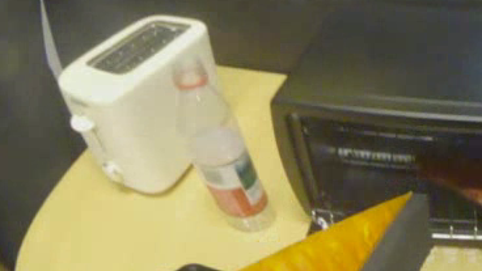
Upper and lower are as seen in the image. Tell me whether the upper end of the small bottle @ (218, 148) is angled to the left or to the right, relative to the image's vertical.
left
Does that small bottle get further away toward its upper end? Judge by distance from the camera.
no
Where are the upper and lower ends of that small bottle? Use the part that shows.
(187, 62) and (261, 229)
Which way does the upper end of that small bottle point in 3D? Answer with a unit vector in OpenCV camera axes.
[-0.27, -0.83, -0.49]
